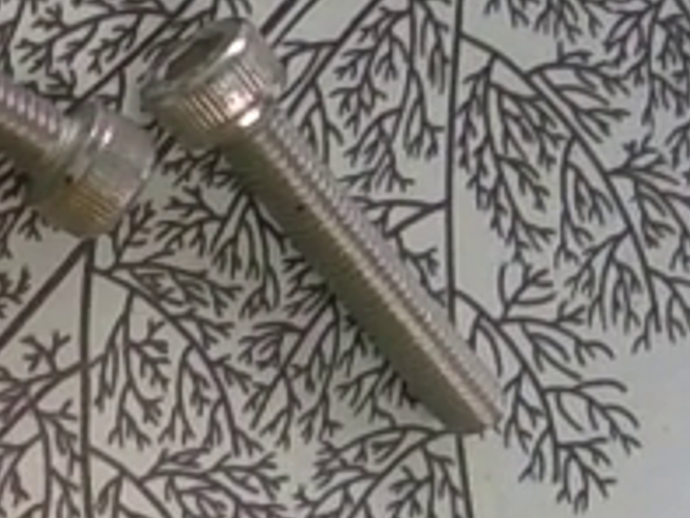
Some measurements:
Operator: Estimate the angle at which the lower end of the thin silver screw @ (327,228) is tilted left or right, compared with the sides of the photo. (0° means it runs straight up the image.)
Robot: right by 39 degrees
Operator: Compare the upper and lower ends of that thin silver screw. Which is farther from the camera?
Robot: lower
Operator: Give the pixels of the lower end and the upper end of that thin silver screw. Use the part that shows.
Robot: (488,428) and (178,43)
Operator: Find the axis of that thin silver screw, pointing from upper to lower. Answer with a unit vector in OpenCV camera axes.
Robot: [0.50, 0.69, 0.53]
